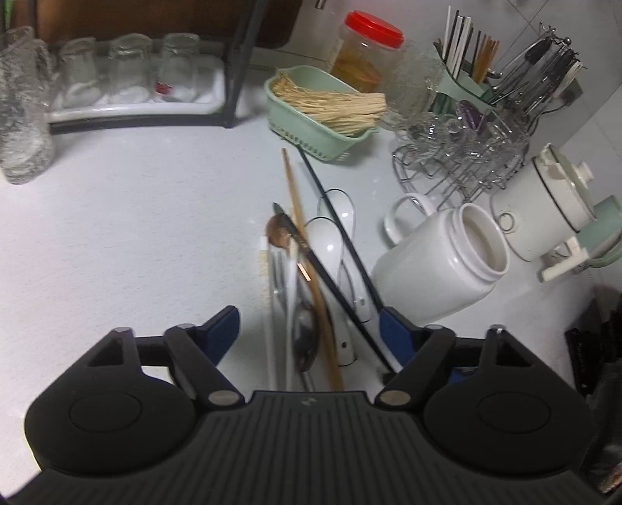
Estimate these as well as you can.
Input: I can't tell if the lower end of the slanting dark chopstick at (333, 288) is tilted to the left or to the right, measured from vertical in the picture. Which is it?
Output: Right
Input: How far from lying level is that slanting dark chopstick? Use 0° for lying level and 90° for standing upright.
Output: 8 degrees
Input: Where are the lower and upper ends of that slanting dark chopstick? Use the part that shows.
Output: (393, 373) and (273, 202)
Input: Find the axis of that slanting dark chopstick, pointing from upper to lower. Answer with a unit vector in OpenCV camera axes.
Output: [0.57, 0.82, -0.01]
